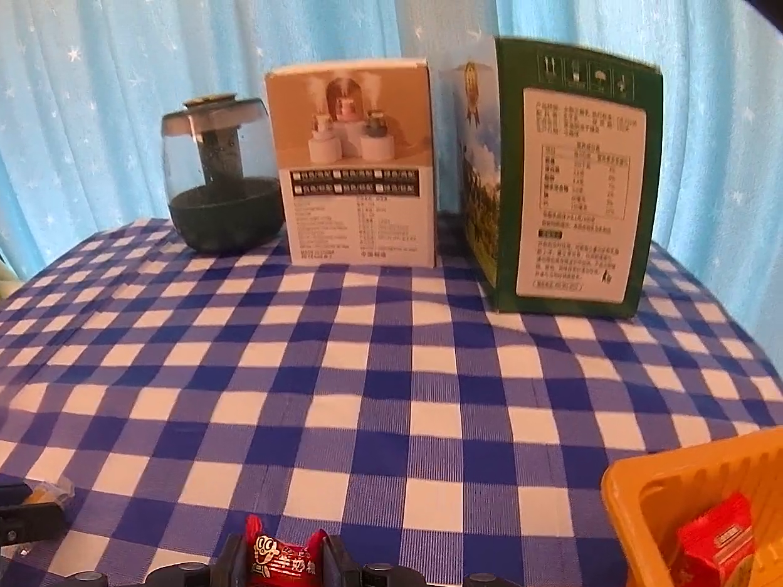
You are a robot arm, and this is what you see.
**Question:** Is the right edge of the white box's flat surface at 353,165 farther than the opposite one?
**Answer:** no

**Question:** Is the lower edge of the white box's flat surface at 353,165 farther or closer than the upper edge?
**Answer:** farther

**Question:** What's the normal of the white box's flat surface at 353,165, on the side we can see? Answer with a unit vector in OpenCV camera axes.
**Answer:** [-0.12, 0.43, -0.90]

